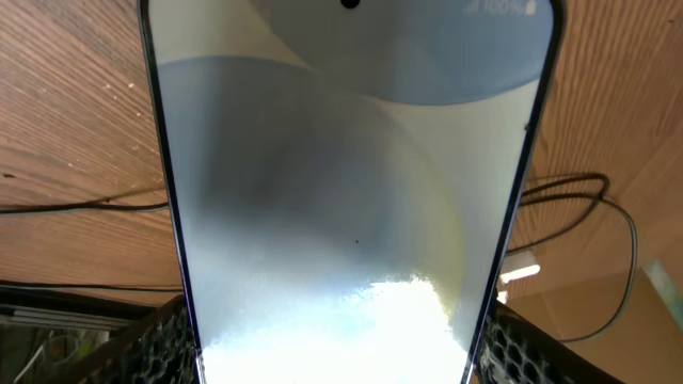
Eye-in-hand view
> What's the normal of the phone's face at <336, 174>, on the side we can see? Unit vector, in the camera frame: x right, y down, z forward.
(0.02, 0.41, -0.91)
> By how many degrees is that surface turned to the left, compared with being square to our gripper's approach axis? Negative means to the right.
-1
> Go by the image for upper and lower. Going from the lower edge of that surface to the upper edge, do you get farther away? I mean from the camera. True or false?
false
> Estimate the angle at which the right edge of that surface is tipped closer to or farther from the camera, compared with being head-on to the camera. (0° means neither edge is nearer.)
0°
